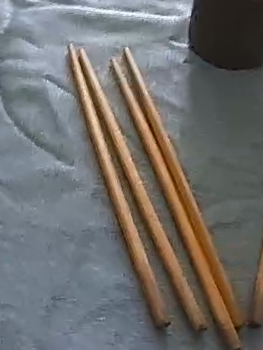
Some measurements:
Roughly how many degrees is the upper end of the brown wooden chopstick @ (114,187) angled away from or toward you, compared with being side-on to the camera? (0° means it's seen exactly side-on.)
away from me by 39°
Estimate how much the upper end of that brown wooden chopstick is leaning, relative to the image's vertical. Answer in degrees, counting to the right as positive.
-19
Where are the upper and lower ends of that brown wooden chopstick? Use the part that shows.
(67,45) and (163,327)
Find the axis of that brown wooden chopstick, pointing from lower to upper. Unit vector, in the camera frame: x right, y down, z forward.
(-0.29, -0.77, 0.57)
